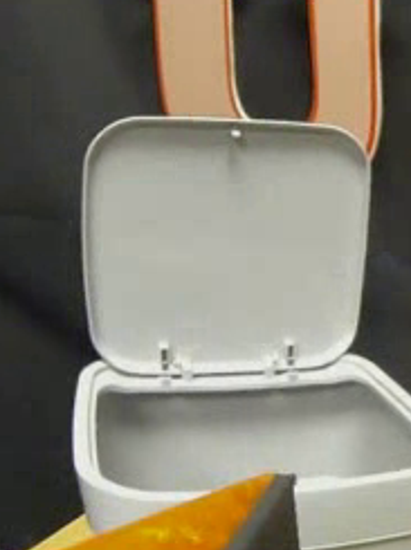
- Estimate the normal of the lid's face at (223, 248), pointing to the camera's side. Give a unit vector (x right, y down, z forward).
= (0.18, 0.34, -0.92)
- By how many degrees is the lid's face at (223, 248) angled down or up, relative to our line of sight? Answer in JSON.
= {"direction": "down", "degrees": 18}
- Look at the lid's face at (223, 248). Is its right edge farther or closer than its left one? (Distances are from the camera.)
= Farther.
